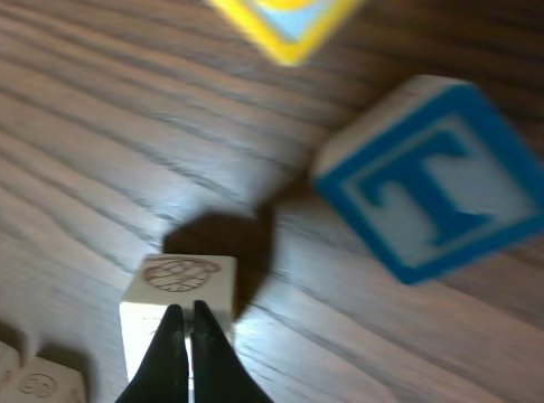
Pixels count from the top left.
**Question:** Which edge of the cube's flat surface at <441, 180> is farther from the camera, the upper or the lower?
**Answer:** The lower edge

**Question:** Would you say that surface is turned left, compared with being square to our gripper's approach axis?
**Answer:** Yes

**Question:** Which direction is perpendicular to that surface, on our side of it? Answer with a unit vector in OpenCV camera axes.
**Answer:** [-0.16, 0.33, -0.93]

